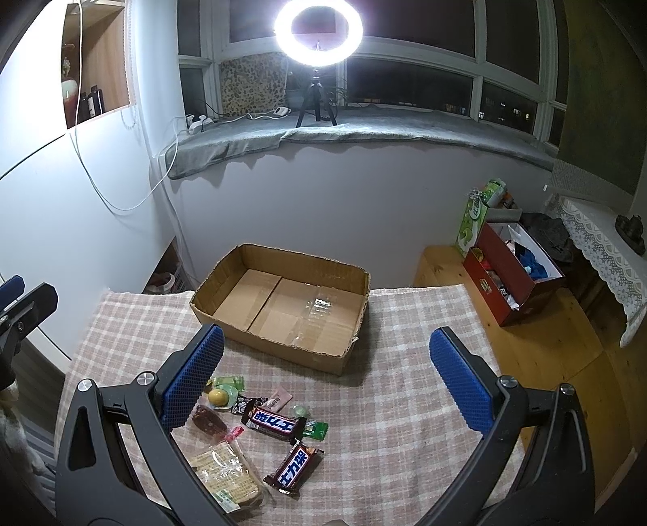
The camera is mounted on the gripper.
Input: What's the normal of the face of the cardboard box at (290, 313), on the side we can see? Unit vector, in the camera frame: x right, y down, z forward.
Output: (-0.03, -0.75, -0.66)
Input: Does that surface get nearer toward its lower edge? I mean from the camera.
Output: Yes.
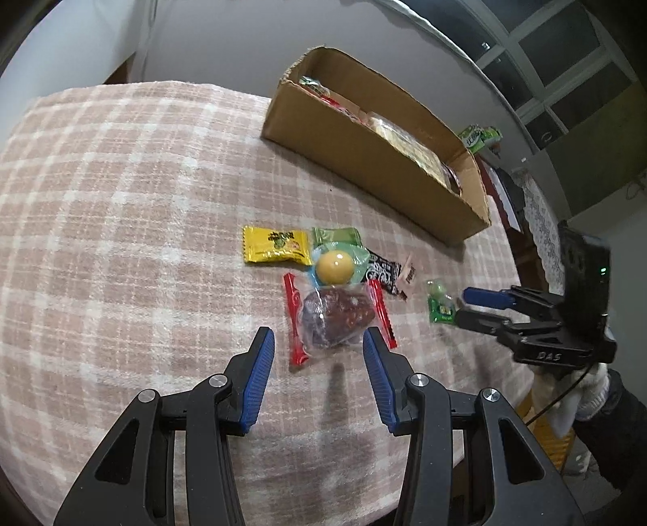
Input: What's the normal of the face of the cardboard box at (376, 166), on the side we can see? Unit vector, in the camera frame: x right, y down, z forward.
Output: (-0.25, 0.88, -0.41)
